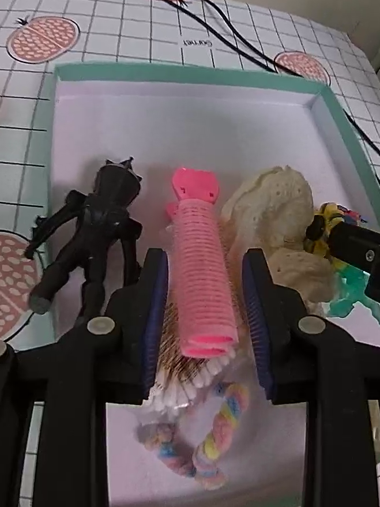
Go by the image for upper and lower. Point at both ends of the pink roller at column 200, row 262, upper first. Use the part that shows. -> column 190, row 166 and column 209, row 358
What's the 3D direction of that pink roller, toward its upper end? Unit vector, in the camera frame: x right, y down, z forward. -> (-0.06, -0.77, 0.64)
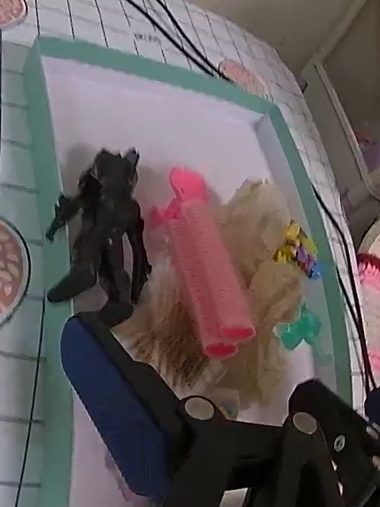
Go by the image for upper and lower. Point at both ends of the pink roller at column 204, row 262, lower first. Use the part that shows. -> column 232, row 355 and column 167, row 172
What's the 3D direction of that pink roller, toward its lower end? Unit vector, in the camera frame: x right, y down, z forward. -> (0.28, 0.69, -0.67)
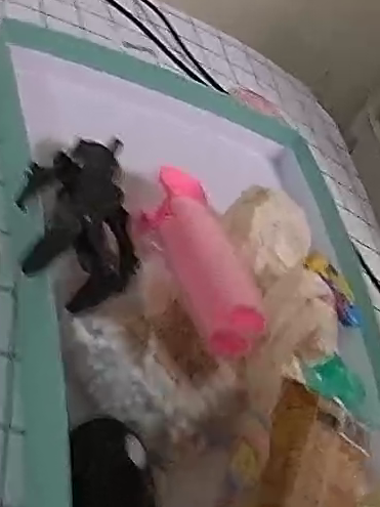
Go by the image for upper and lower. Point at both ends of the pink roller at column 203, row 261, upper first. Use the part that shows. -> column 159, row 169 and column 241, row 356
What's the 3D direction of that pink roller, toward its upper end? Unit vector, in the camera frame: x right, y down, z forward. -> (-0.25, -0.55, 0.80)
